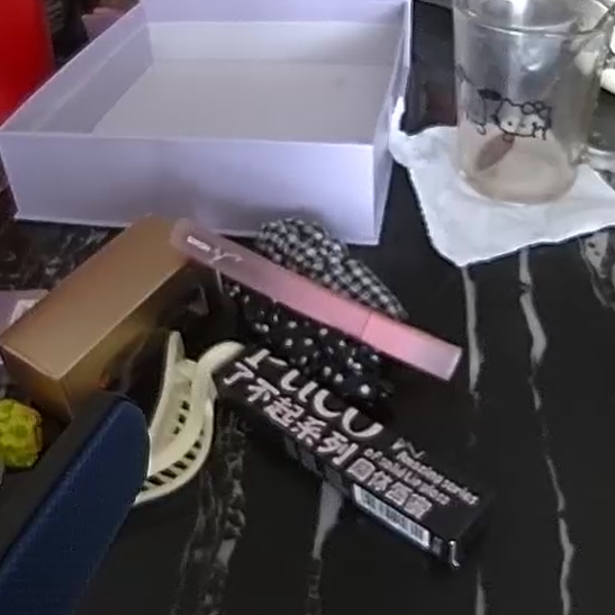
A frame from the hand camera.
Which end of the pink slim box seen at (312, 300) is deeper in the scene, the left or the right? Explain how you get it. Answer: Ends: right (457, 365); left (170, 231)
Axis, left to right (right, down, forward): [0.89, 0.41, -0.18]
Result: the left end
